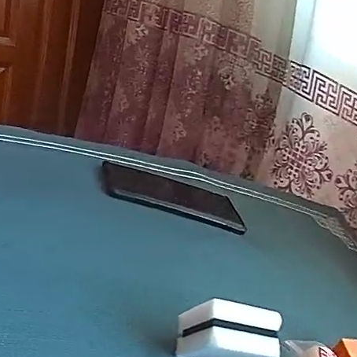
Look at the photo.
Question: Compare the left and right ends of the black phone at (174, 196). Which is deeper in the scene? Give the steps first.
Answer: Ends: right (247, 220); left (100, 175)
Axis, left to right (right, down, forward): [0.91, 0.23, 0.34]
Result: the right end

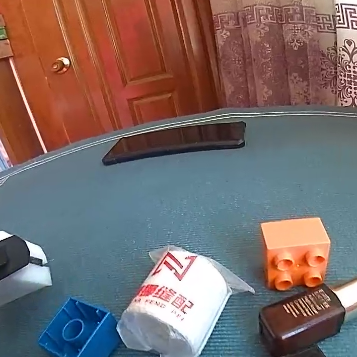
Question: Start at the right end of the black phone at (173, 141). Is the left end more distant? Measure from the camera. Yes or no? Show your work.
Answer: Ends: left (101, 155); right (246, 134)
Axis, right to left (right, down, forward): [-0.97, 0.12, 0.22]
Result: yes

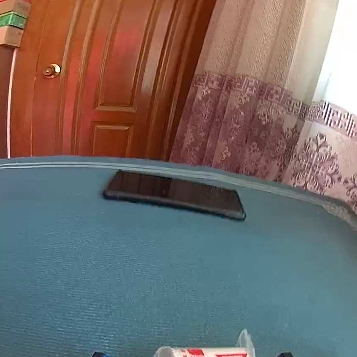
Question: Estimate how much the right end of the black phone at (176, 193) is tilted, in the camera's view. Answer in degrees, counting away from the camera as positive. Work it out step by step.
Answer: Ends: right (247, 209); left (104, 183)
Axis, left to right (right, down, forward): [0.98, 0.19, 0.02]
Result: 2

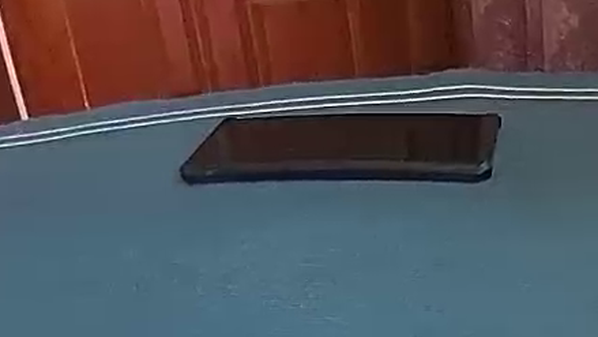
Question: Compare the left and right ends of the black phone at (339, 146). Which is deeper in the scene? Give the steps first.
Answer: Ends: right (499, 147); left (179, 153)
Axis, left to right (right, down, forward): [0.95, -0.02, -0.30]
Result: the left end

